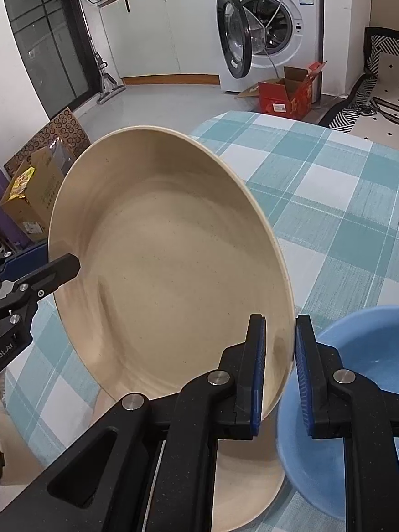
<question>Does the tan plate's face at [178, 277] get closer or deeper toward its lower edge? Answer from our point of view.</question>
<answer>deeper</answer>
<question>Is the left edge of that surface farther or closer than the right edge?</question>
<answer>farther</answer>
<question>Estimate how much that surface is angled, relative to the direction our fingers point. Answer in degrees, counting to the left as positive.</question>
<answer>17</answer>
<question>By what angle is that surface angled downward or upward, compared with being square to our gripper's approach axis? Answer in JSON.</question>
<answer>{"direction": "up", "degrees": 6}</answer>
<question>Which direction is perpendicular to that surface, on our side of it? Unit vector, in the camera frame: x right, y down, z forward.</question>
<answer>x=-0.54, y=0.19, z=-0.82</answer>
